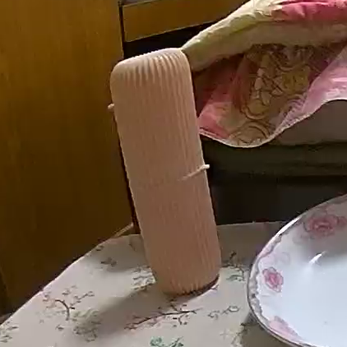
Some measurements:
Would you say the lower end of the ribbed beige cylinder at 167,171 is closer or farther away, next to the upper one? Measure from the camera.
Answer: Farther away
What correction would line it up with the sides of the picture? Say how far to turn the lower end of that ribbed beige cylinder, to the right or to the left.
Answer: Turn it 10° to the left
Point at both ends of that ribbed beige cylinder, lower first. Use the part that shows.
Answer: 190,291 and 150,52
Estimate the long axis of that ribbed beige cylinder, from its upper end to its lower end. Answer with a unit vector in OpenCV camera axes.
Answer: (0.20, 0.94, 0.27)
